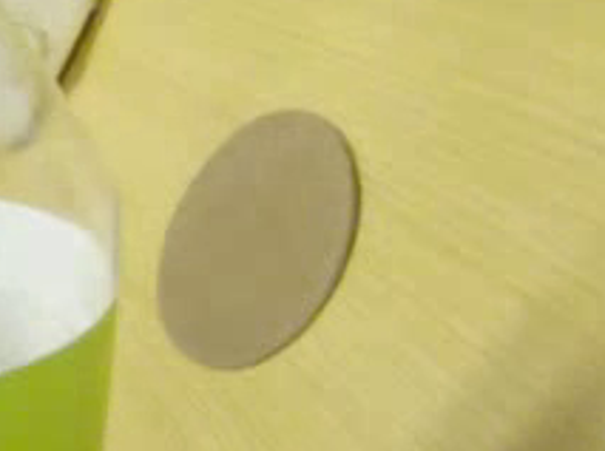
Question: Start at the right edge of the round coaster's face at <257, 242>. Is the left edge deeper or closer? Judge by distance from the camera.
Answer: deeper

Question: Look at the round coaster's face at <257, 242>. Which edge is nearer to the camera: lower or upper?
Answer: the lower edge

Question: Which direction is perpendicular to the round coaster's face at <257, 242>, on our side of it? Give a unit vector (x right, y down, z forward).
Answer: x=-0.73, y=-0.35, z=-0.59

